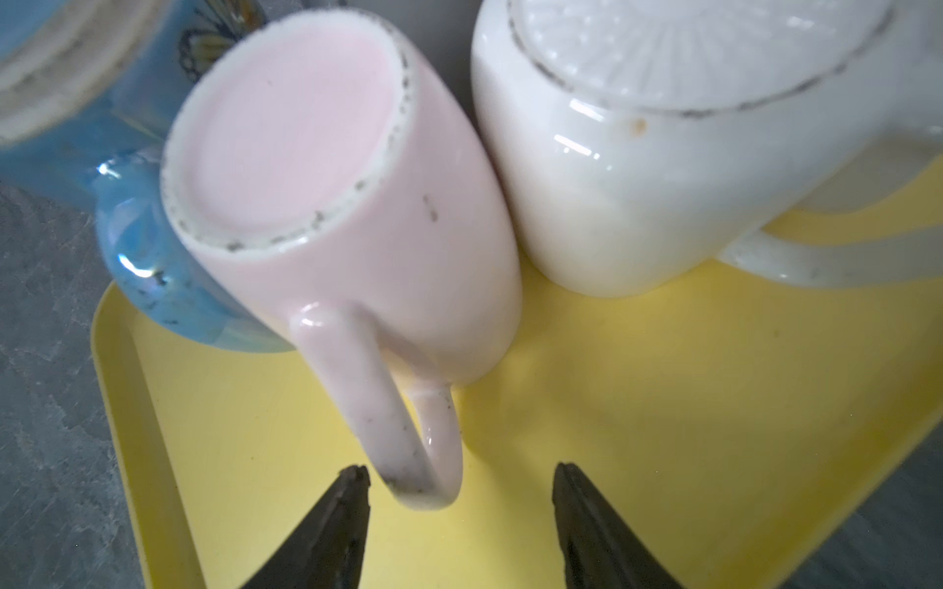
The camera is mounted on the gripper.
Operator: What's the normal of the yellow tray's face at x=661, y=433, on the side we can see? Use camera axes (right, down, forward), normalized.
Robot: [-0.18, -0.31, -0.93]
